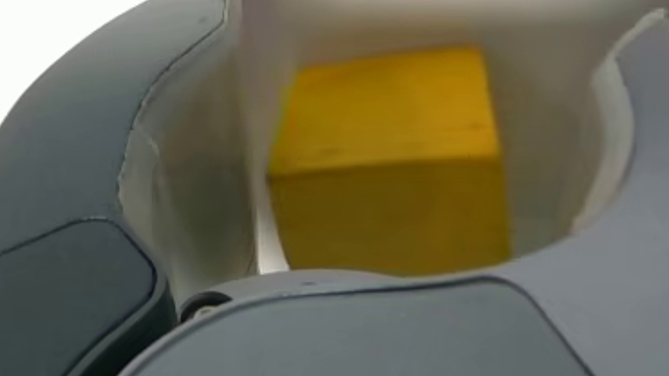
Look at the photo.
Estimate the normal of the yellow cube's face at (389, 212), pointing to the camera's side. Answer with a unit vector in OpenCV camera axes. [-0.05, 0.56, -0.83]
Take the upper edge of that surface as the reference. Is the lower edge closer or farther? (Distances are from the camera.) farther
